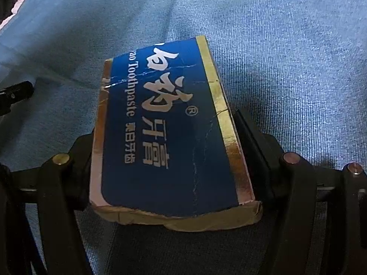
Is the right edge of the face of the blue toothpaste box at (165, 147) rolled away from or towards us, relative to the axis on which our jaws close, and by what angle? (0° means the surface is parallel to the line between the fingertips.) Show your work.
Normal (right, down, forward): x=-0.06, y=-0.53, z=-0.85
Line between the fingertips: x=1.00, y=-0.01, z=0.05
Result: 6 deg towards us
